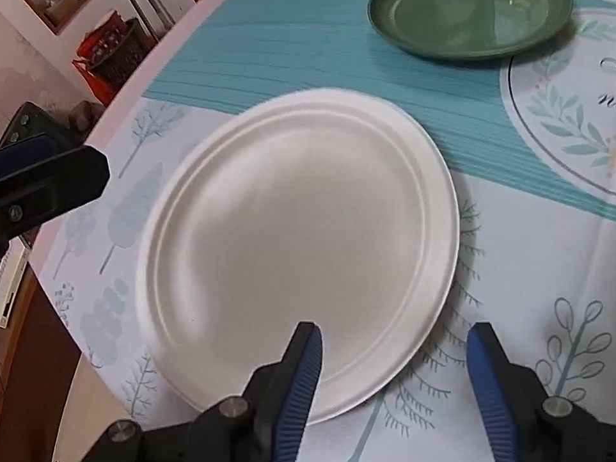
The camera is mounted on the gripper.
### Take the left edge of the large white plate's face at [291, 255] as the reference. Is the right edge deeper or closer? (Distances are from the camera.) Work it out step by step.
Normal (right, down, forward): (-0.37, -0.38, -0.84)
Result: closer

